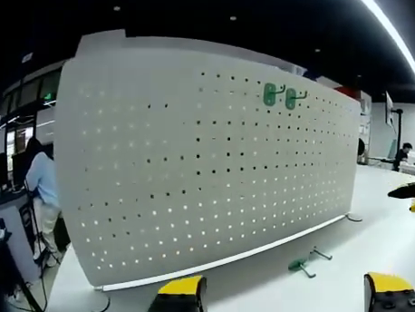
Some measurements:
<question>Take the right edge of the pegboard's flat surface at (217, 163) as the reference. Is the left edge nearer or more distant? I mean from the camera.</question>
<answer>nearer</answer>
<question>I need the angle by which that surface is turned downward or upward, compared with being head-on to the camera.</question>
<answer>down by 8 deg</answer>
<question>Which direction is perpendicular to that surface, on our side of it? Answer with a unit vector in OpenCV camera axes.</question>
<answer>x=0.31, y=0.09, z=-0.95</answer>
